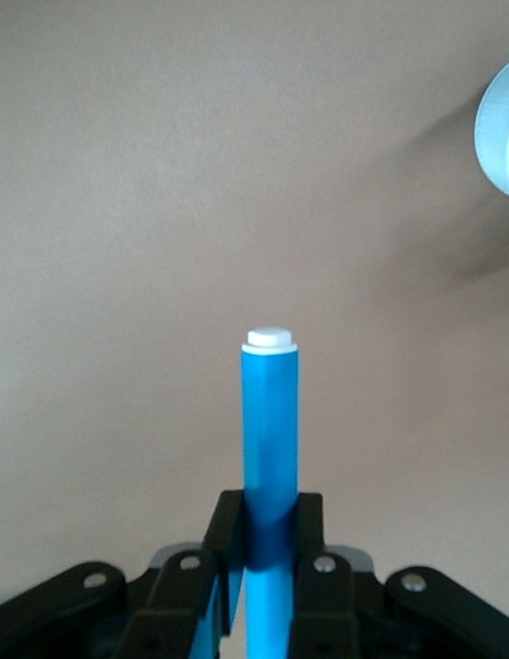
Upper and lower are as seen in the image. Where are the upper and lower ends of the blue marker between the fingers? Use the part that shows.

x=273, y=327 and x=268, y=658

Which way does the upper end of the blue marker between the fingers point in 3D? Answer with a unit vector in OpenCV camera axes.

(0.01, -0.99, -0.13)

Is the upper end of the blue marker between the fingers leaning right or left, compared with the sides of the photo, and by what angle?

Right by 1°

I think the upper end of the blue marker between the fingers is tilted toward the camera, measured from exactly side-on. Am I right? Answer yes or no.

Yes

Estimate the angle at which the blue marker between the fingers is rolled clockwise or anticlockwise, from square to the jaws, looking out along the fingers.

Clockwise by 2°

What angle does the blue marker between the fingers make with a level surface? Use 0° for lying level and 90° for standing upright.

17°

